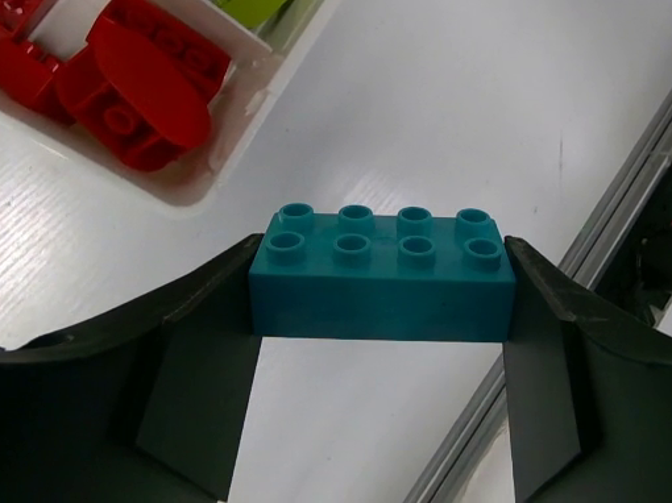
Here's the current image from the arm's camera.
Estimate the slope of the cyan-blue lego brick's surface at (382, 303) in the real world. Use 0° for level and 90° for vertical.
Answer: 34 deg
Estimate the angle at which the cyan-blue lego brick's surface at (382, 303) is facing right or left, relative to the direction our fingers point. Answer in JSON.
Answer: {"direction": "right", "degrees": 1}
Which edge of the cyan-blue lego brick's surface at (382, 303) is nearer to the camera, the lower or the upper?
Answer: upper
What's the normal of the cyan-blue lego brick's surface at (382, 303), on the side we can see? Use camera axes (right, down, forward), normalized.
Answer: x=-0.10, y=0.48, z=-0.87
